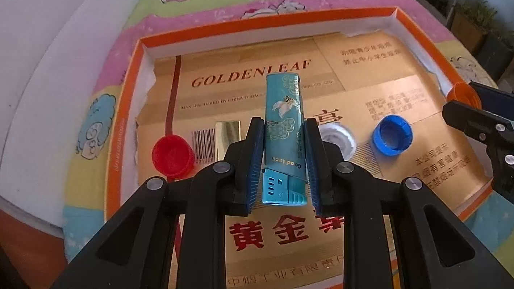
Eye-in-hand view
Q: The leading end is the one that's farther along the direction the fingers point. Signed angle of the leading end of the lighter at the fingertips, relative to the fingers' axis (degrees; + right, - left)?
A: 0
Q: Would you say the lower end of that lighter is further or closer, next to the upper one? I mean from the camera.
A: closer
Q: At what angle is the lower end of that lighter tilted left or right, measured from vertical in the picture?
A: 0 degrees
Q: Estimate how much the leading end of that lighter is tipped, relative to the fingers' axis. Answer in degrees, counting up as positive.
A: 36
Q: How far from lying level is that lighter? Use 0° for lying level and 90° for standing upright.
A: 7 degrees
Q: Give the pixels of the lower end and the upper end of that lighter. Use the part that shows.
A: column 284, row 206 and column 284, row 72
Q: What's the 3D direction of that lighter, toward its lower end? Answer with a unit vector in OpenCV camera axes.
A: [-0.06, 0.95, -0.31]
